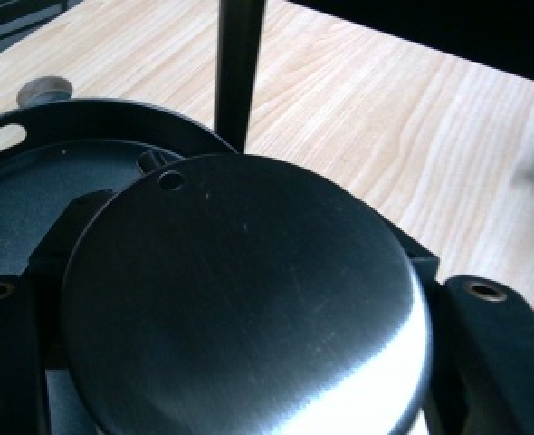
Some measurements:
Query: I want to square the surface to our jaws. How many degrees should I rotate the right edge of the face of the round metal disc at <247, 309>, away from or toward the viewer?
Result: turn it 3° away from the viewer
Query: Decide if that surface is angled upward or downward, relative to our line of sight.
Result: upward
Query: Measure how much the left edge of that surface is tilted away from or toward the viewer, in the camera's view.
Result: 5° toward the viewer
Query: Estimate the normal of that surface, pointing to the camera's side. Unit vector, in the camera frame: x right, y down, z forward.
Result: (0.11, -0.60, -0.79)
